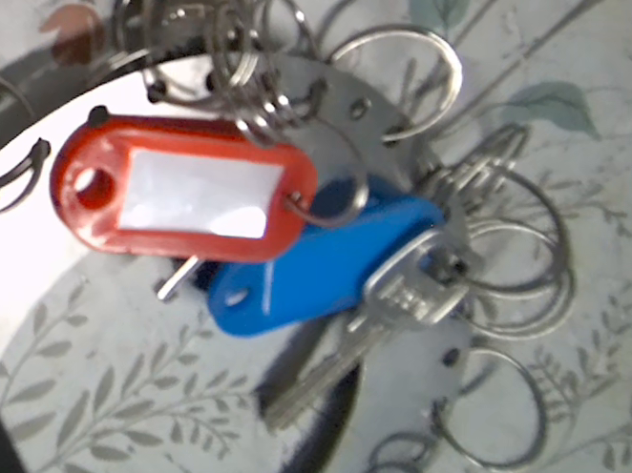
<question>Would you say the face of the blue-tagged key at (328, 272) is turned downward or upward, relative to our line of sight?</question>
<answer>down</answer>
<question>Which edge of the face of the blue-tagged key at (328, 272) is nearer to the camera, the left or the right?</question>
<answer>left</answer>
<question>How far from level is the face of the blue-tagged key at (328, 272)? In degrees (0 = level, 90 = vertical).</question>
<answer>7°</answer>
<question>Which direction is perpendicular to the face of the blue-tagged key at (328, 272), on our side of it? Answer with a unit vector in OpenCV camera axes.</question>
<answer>[0.62, 0.54, -0.57]</answer>
